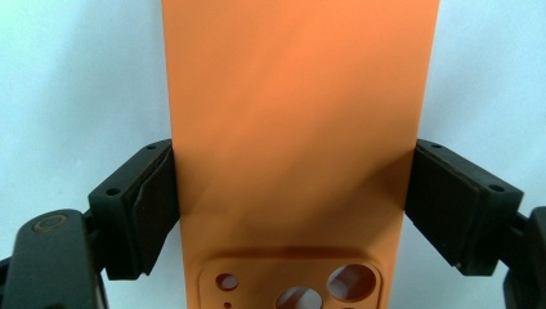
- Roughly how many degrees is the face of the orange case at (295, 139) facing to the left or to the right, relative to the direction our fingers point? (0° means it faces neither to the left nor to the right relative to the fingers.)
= To the right by 1 deg.
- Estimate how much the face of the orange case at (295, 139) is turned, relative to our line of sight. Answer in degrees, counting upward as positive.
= -13
